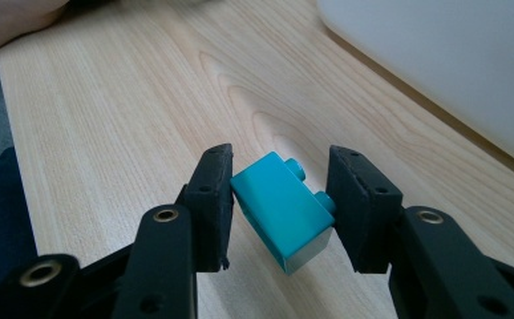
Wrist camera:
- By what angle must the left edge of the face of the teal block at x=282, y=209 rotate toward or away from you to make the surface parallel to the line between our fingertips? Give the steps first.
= Normal (right, down, forward): x=-0.10, y=-0.52, z=-0.85
Line between the fingertips: x=1.00, y=0.01, z=0.01
Result: turn it 6 degrees toward me
